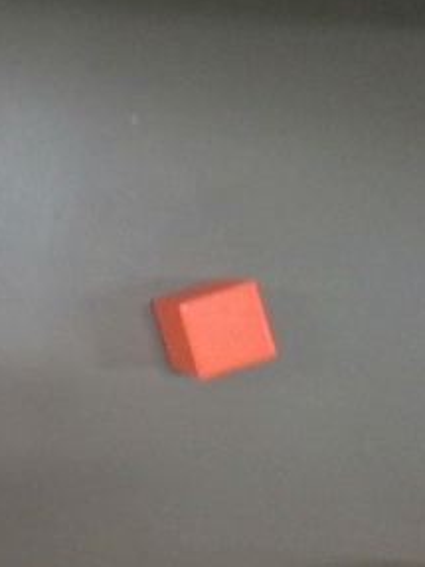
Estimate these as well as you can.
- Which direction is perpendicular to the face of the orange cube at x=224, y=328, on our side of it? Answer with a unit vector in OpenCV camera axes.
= (0.38, 0.06, -0.92)
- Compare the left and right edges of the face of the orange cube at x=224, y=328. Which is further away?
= right
